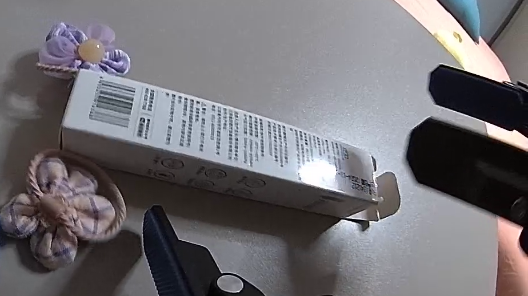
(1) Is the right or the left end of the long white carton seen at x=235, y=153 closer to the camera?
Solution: the left end
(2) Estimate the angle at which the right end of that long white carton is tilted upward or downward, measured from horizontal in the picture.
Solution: downward by 15°
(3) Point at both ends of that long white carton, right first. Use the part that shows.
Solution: x=400, y=200 and x=63, y=109
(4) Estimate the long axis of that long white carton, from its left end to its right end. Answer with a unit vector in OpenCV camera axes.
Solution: [0.87, 0.24, 0.43]
